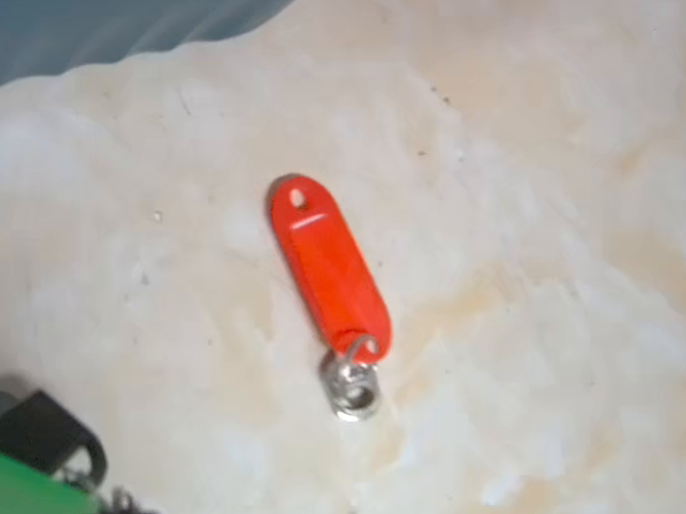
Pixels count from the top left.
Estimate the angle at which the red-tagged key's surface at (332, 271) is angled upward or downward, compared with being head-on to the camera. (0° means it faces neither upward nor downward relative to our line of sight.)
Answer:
19° up
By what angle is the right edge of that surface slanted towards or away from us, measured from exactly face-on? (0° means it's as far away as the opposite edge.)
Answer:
34° away
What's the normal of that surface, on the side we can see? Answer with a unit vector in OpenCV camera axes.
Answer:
(0.55, -0.28, -0.78)
